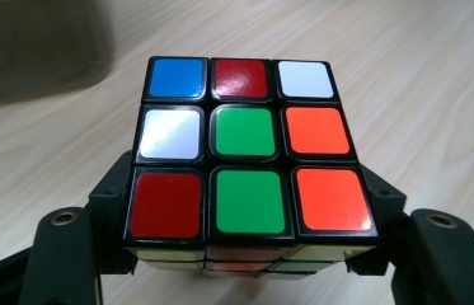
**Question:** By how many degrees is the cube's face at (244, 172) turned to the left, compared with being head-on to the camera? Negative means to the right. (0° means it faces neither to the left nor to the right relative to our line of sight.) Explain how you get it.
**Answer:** Normal (right, down, forward): x=0.09, y=-0.49, z=-0.87
Result: -7

